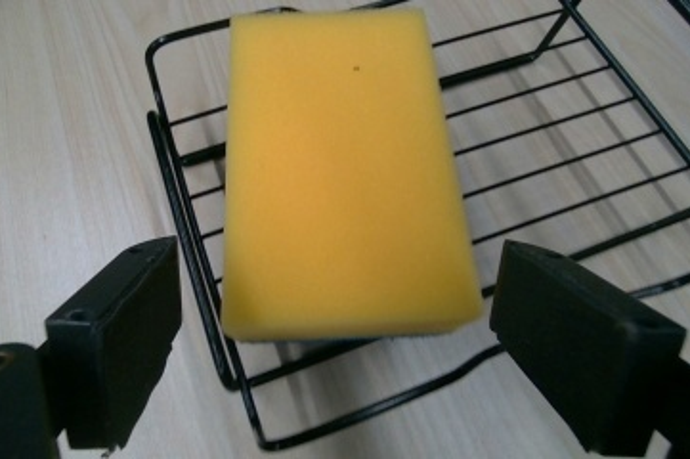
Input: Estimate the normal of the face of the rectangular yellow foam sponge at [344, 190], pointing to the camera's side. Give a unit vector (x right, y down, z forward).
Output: (0.10, -0.36, -0.93)
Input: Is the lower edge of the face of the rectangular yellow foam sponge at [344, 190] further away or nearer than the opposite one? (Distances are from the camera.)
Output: nearer
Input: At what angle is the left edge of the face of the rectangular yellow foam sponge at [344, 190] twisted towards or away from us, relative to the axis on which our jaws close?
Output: 1 degree away
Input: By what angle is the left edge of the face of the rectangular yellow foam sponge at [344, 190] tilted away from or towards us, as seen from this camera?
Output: 6 degrees towards
